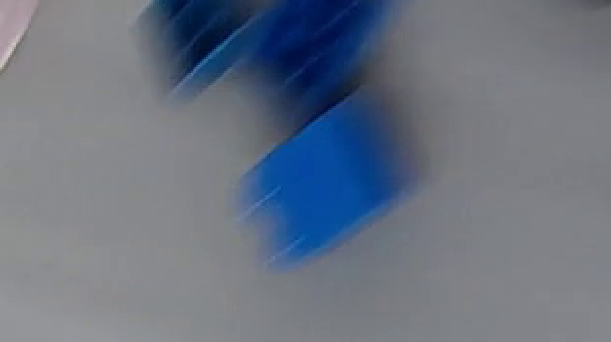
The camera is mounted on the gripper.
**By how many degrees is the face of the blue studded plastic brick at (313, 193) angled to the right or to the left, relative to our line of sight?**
left by 15 deg

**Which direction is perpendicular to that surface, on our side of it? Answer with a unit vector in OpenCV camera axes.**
x=-0.27, y=-0.01, z=-0.96

